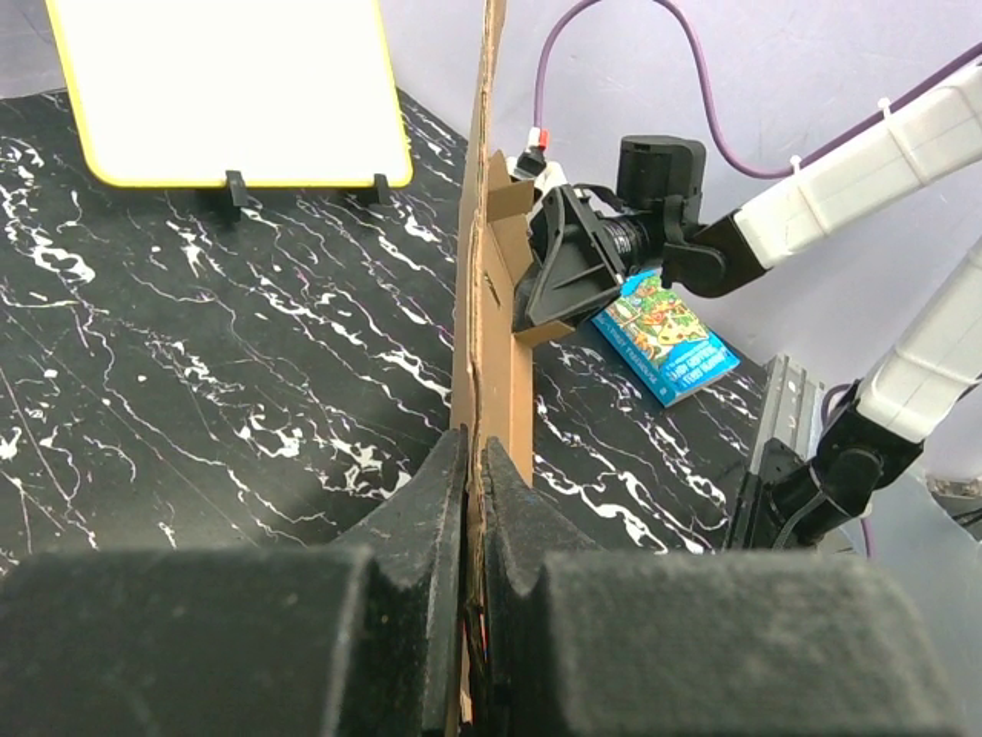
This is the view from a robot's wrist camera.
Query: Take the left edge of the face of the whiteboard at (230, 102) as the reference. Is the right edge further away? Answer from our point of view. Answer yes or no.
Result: yes
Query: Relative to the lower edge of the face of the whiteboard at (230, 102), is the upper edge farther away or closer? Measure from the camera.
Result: farther away
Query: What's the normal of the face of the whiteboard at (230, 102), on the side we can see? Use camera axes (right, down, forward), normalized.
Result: (0.67, -0.11, -0.73)
